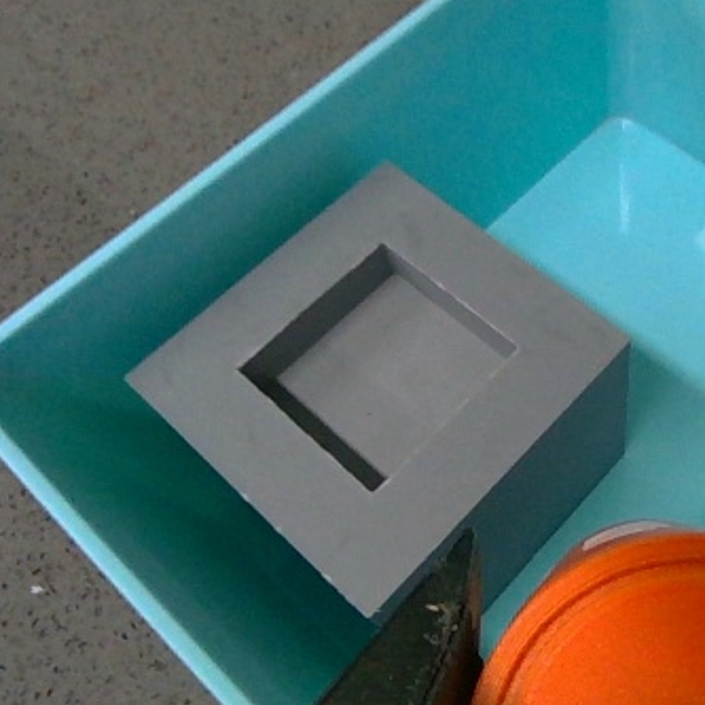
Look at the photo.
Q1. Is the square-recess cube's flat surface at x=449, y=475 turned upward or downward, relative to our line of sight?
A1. up

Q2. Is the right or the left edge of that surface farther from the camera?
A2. left

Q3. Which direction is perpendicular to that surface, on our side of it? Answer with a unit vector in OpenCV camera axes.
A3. [-0.23, -0.49, -0.84]

